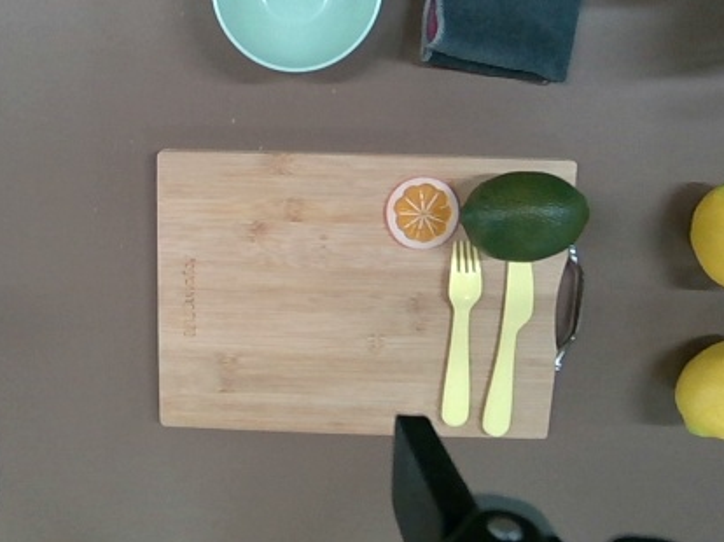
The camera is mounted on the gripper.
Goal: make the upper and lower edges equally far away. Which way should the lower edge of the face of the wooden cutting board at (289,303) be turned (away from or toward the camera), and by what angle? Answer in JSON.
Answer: {"turn": "toward", "degrees": 21}
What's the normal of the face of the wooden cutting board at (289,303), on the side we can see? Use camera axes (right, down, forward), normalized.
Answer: x=0.11, y=0.32, z=-0.94
